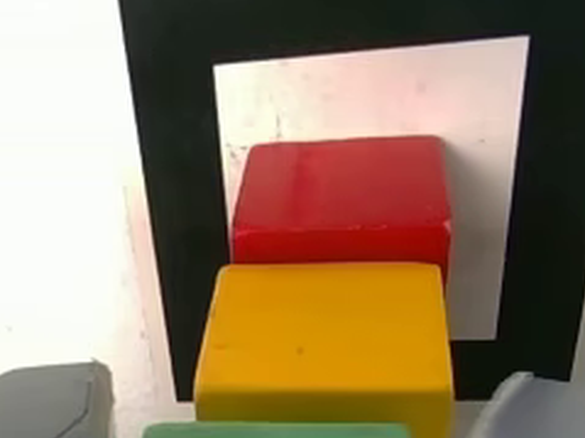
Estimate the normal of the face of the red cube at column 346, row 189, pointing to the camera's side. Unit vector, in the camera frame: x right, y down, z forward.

x=-0.05, y=-0.89, z=-0.46

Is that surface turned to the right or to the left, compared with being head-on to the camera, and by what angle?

3 deg left

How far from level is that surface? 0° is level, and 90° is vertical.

90 deg

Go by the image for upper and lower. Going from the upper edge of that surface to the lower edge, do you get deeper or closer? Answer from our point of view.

closer

